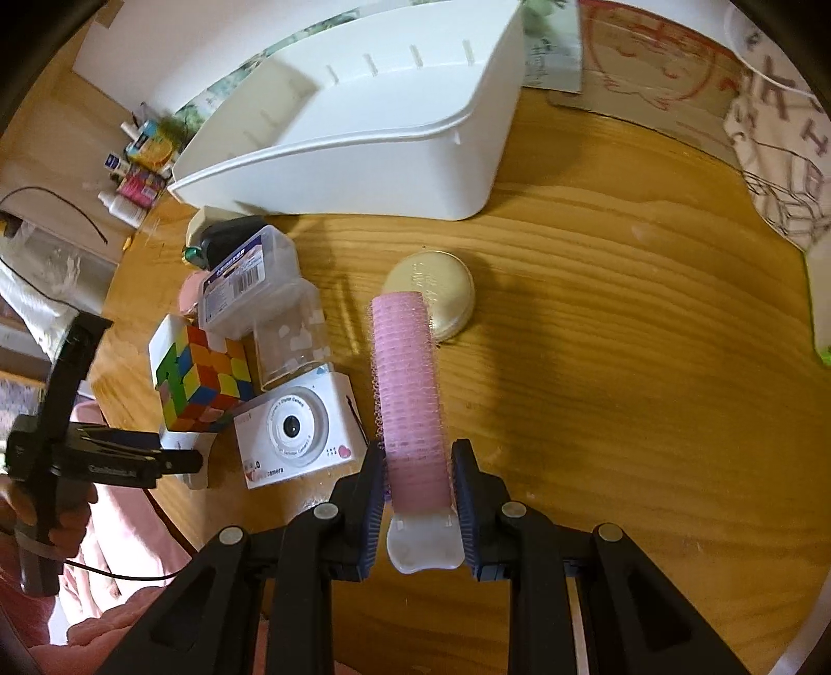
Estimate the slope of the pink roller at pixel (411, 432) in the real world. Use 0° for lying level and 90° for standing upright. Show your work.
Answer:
Ends: upper (395, 292); lower (429, 571)
Axis, lower to upper (right, down, forward): [-0.12, -0.93, 0.35]
Up: [-0.31, -0.27, -0.91]
Result: 2 degrees
